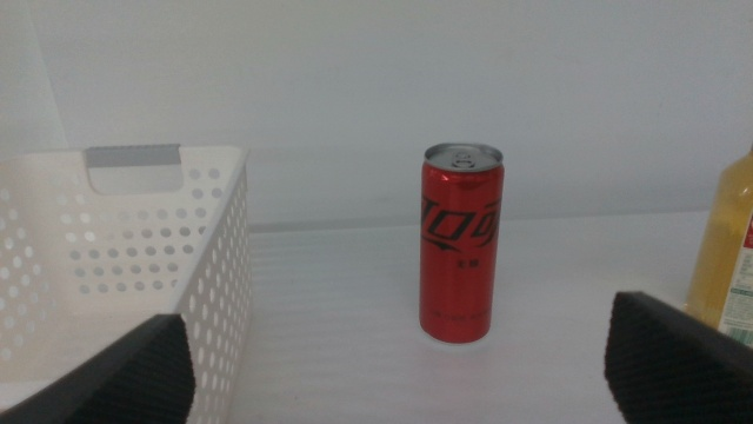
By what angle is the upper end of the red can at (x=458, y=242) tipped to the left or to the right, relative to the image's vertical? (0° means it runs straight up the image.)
6 degrees right

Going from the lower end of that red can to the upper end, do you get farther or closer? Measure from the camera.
closer

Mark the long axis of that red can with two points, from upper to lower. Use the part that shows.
(x=469, y=143) and (x=448, y=343)

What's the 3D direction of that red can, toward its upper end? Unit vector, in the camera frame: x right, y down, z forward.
[0.01, -0.88, -0.47]

